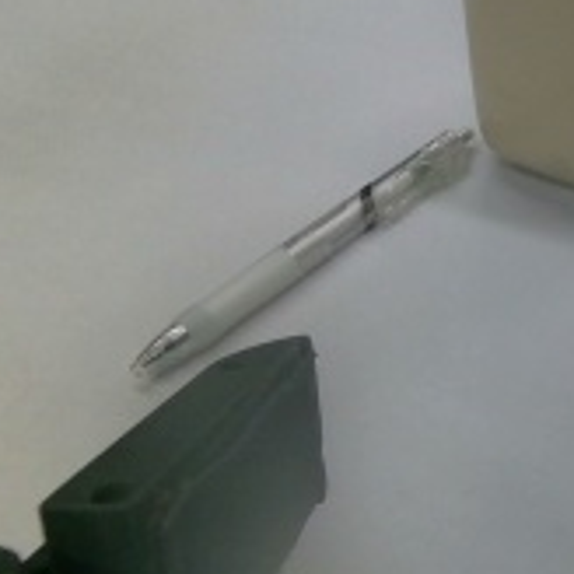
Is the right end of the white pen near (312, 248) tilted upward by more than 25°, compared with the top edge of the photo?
Yes

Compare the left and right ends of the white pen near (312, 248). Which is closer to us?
Left

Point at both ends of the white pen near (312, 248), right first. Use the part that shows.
(474, 137) and (133, 371)

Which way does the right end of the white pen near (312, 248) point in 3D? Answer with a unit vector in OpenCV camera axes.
x=0.72, y=-0.54, z=0.44

